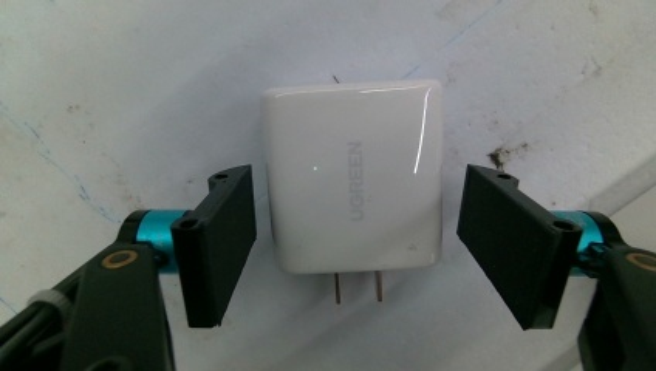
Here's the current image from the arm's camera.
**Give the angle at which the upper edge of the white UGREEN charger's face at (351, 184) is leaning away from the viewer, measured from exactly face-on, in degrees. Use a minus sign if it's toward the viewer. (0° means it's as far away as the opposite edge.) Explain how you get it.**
Normal (right, down, forward): [-0.01, 0.18, -0.98]
Result: -10

